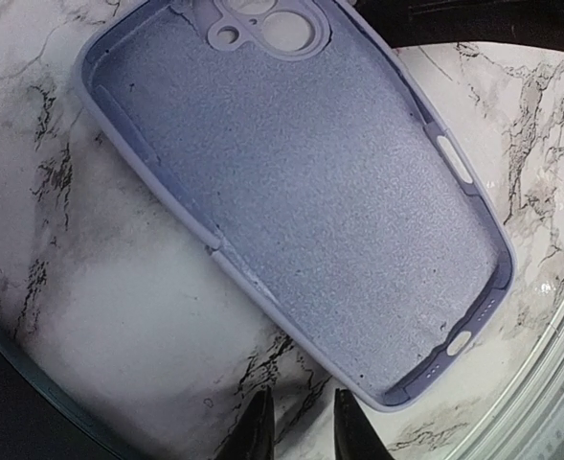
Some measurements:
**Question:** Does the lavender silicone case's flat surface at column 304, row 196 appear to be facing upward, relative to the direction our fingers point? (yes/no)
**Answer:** yes

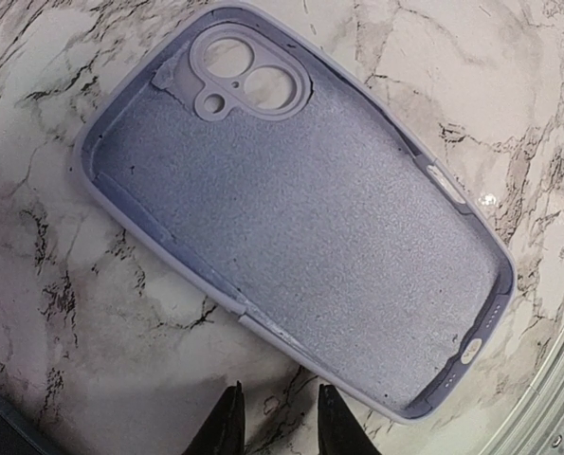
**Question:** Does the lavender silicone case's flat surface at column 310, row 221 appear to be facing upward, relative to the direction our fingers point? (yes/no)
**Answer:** yes

